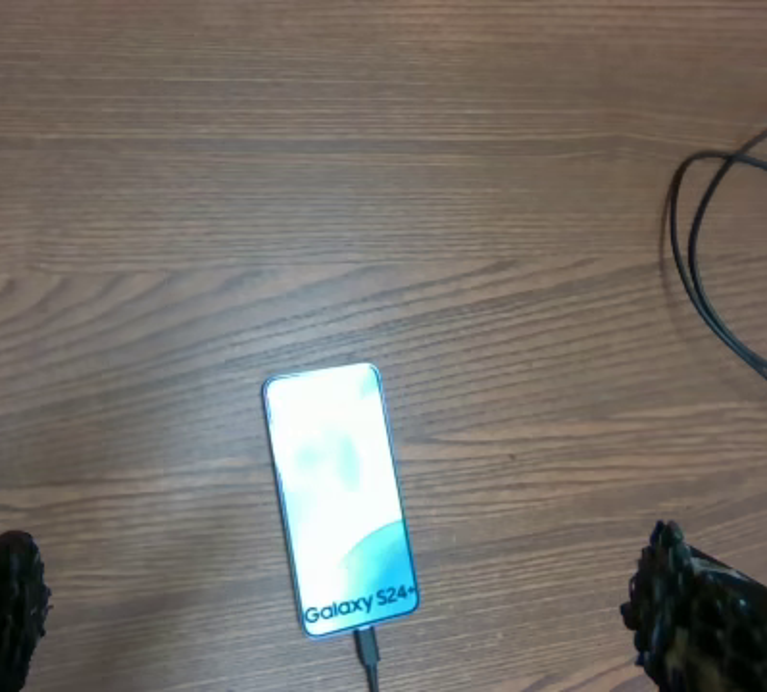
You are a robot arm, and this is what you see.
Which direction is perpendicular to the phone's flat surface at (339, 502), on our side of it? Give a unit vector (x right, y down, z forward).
(0.28, -0.18, -0.94)
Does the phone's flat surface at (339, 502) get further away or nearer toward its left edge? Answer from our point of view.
nearer
